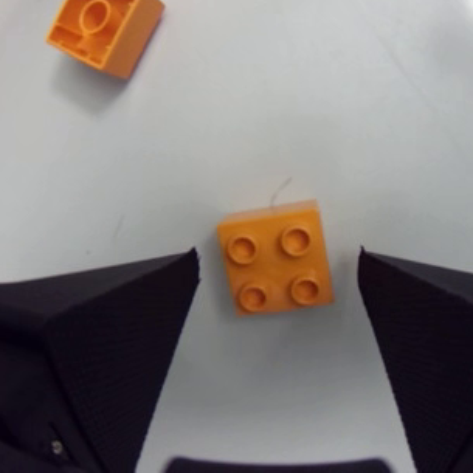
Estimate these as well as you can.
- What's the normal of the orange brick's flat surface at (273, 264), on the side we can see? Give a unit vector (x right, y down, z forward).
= (-0.17, 0.26, -0.95)
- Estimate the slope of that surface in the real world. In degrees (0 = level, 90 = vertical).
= 1 degree
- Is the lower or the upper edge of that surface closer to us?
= the upper edge
